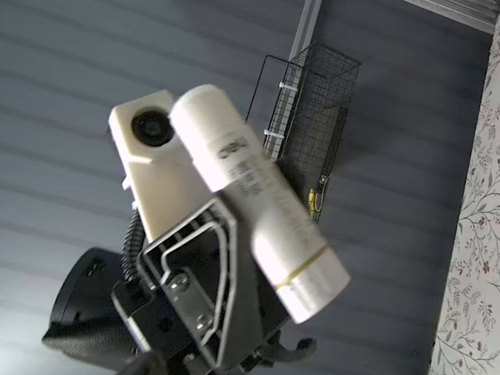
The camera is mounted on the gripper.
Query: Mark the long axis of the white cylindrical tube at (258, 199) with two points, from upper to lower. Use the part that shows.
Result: (189, 91) and (325, 305)
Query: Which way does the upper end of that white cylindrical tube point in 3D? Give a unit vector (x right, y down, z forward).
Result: x=-0.55, y=-0.83, z=0.14
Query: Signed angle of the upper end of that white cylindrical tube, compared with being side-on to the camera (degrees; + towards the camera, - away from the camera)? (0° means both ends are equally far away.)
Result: -7
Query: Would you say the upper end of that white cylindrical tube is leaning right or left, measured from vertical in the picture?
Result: left
